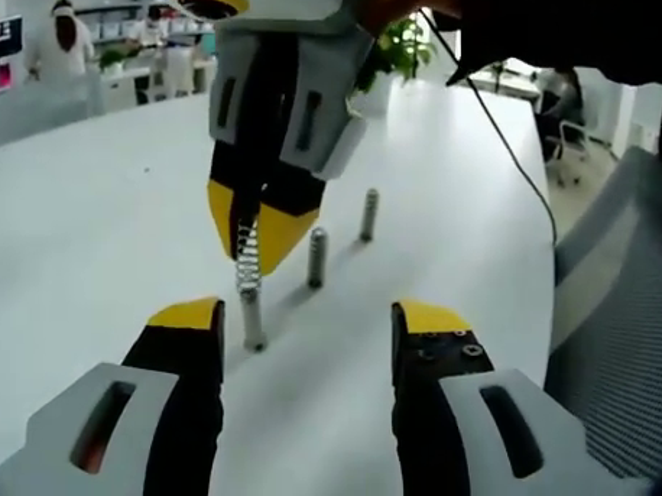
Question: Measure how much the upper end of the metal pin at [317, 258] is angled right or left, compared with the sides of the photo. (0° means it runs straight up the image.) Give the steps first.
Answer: Ends: upper [320, 227]; lower [314, 288]
Result: right by 5 degrees

